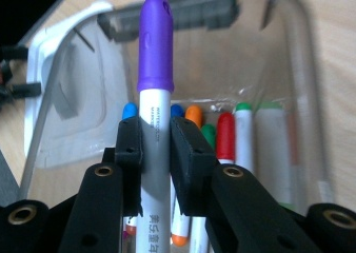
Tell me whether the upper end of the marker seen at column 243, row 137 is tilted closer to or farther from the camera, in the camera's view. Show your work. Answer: Ends: upper column 242, row 102; lower column 244, row 171
Axis, lower to upper (right, down, forward): (0.05, -0.96, 0.28)
Result: farther from the camera
